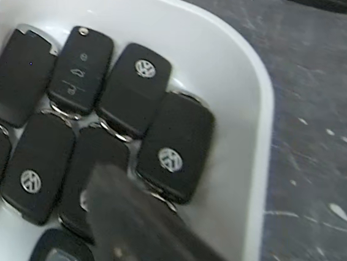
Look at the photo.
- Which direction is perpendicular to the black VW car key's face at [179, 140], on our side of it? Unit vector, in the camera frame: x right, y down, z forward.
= x=0.31, y=-0.36, z=-0.88
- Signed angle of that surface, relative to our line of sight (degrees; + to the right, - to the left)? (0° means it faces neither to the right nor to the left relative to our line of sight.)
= 20
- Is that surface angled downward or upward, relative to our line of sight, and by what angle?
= 21° up
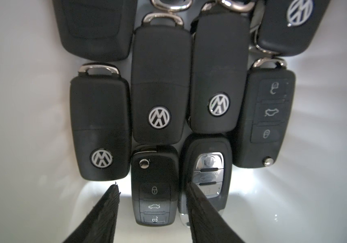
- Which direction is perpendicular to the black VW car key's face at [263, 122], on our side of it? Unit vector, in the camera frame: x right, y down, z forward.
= x=0.23, y=0.31, z=-0.92
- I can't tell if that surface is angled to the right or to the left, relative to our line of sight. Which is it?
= right
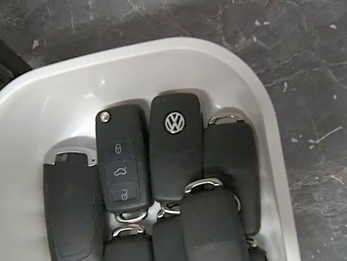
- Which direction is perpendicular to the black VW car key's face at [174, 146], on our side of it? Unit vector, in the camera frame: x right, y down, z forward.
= x=-0.26, y=-0.08, z=-0.96
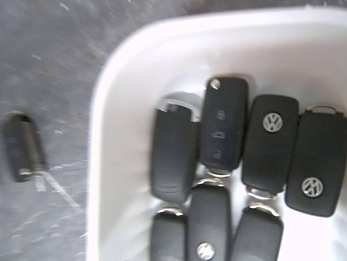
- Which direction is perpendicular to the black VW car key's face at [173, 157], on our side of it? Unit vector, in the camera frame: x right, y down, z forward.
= x=-0.37, y=-0.05, z=-0.93
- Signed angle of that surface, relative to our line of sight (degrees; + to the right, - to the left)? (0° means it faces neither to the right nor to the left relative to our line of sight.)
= -22
